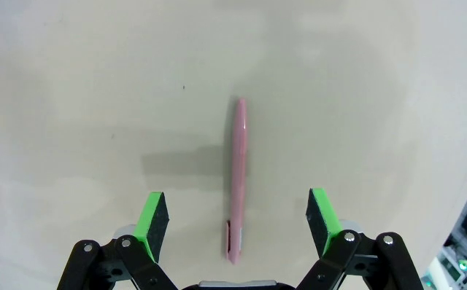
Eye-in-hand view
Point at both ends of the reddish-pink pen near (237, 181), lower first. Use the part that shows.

(233, 263) and (242, 98)

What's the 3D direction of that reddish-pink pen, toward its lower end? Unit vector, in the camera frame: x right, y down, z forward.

[-0.04, 0.92, 0.39]

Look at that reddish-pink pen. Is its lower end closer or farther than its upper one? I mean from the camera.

Farther

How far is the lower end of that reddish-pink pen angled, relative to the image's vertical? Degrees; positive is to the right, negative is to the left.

-3

